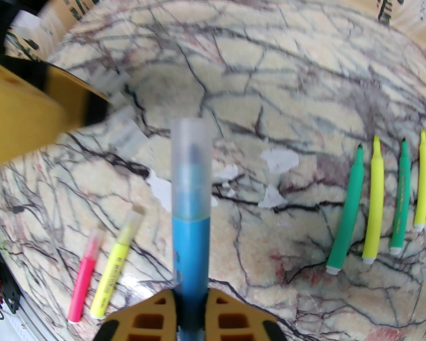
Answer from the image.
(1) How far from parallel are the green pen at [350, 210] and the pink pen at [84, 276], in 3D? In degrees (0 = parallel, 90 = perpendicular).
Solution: 3°.
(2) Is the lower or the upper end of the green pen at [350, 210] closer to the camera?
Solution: Lower.
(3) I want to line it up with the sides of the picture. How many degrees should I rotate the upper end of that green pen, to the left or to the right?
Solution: Turn it left by 13°.
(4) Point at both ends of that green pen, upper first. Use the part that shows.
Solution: [360, 144] and [330, 274]
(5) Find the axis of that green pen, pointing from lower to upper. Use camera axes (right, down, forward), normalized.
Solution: [0.36, -0.90, 0.23]
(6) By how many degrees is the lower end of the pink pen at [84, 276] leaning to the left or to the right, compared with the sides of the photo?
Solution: Left by 16°.
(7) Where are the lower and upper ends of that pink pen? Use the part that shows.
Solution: [72, 323] and [99, 228]
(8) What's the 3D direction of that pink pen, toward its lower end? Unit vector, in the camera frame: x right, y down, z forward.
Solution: [-0.33, 0.91, -0.25]
